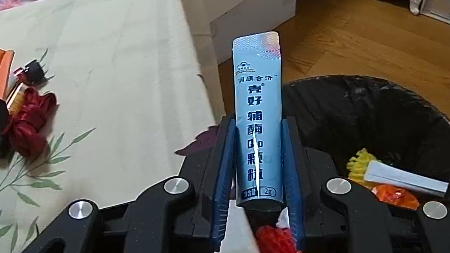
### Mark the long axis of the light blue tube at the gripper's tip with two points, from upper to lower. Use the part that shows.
(256, 32) and (259, 210)

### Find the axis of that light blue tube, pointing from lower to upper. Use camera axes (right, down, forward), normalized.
x=0.06, y=-0.81, z=0.58

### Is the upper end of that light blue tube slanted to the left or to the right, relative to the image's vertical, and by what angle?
To the left by 1 degree

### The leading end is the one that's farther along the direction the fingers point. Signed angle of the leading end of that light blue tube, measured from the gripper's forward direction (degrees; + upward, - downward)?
26

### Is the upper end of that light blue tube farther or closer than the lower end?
Farther

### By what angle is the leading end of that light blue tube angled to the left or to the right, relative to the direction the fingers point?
To the left by 1 degree

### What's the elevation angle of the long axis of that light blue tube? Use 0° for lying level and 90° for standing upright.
4 degrees

